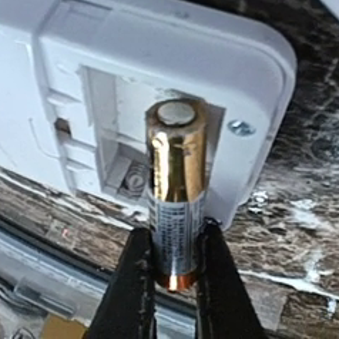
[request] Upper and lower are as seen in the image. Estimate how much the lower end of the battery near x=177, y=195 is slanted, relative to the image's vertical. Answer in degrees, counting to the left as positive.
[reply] 2
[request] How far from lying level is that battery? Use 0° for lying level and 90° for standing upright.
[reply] 23 degrees
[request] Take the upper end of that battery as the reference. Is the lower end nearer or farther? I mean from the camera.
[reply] farther
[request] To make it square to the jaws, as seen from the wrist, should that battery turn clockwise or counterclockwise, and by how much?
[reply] turn it CCW by 2 degrees
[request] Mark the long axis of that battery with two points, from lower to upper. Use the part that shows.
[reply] x=173, y=291 and x=180, y=100
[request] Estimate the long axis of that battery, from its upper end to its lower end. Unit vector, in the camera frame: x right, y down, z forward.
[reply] [-0.02, 0.76, 0.65]
